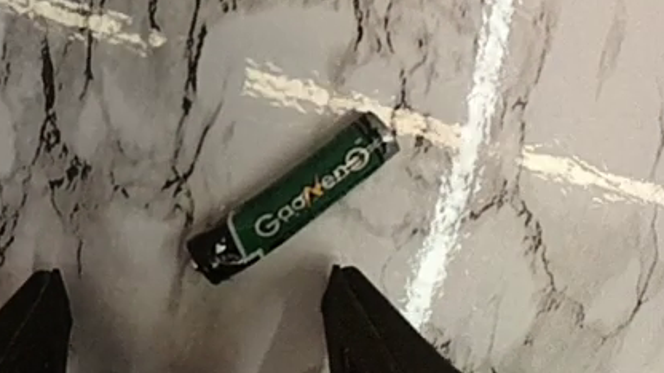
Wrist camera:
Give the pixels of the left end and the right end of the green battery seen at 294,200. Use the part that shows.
197,268 and 388,127

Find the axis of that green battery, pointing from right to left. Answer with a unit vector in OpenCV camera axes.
(-0.79, 0.60, -0.14)

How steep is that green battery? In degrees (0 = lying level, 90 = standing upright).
3°

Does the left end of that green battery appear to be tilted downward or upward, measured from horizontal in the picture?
Downward

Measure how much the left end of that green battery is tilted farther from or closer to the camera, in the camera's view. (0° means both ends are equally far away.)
Closer to the camera by 4°

